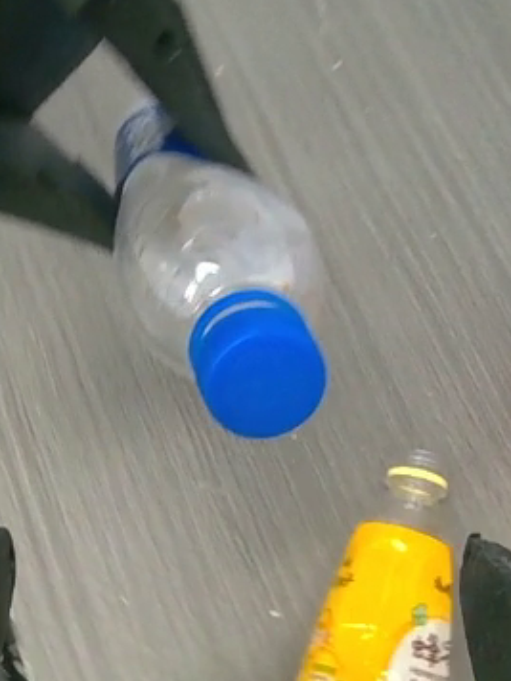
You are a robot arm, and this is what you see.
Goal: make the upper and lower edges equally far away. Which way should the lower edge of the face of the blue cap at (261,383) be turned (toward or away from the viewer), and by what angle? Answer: Turn it 20 degrees toward the viewer.
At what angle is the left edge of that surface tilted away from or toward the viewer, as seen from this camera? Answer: 13 degrees toward.
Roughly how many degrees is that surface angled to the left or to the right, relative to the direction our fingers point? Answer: 13 degrees right.
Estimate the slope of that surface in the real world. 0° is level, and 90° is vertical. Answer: 41 degrees.
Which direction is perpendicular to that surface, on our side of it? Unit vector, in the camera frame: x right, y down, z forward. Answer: (0.21, 0.29, -0.93)
